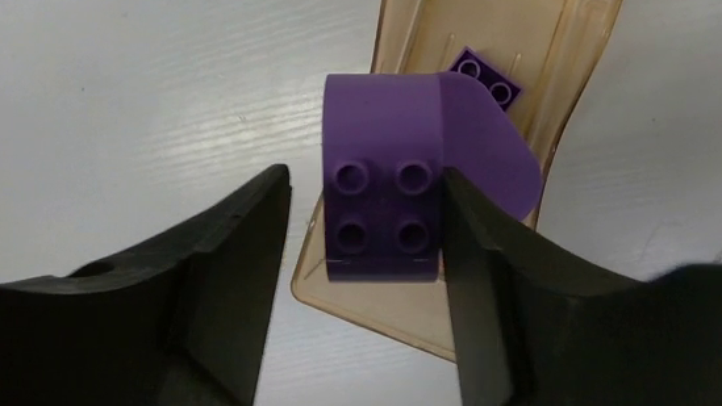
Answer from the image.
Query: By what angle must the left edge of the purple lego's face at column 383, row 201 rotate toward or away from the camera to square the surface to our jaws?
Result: Turn it 1° away from the camera.
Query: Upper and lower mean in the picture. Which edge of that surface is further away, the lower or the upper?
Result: Lower.
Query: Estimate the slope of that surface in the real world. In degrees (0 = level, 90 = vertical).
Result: 11°.
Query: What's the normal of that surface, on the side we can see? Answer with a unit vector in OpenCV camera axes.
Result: [-0.03, 0.22, -0.97]
